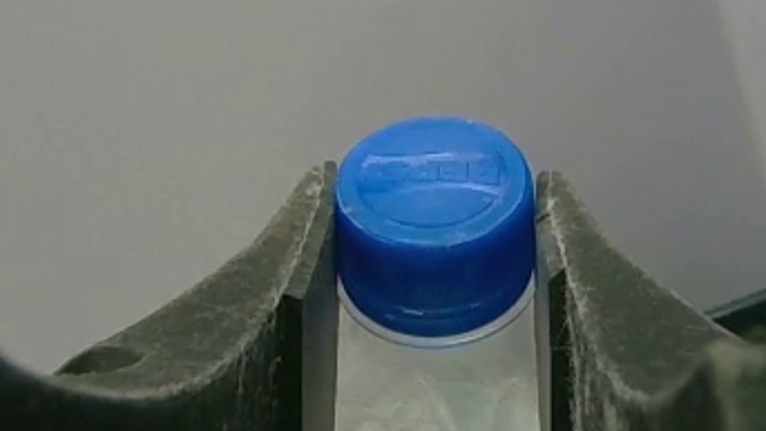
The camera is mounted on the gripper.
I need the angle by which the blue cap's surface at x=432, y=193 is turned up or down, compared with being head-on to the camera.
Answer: up by 46°
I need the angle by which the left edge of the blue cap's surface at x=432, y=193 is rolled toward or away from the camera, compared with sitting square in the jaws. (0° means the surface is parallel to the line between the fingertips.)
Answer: toward the camera by 4°
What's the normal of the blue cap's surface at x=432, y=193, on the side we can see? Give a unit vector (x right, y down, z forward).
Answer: x=-0.03, y=-0.70, z=-0.72
